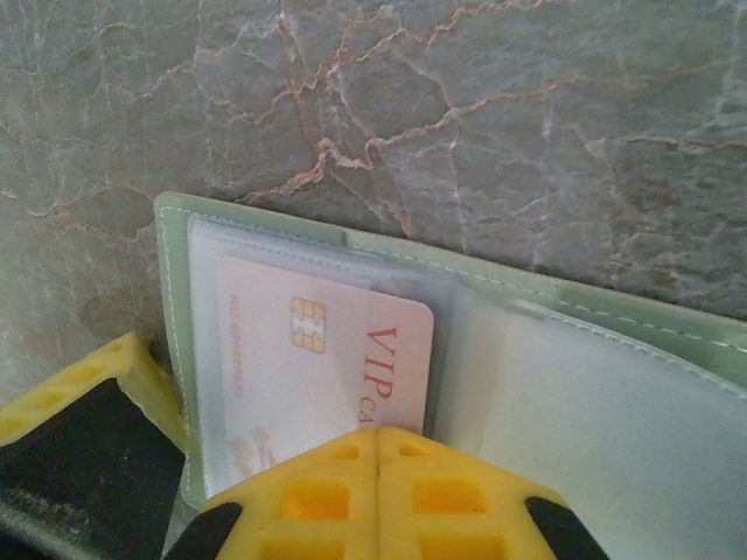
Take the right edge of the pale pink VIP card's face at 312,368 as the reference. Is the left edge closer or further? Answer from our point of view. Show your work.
Normal (right, down, forward): x=-0.53, y=0.21, z=-0.82
Result: Further

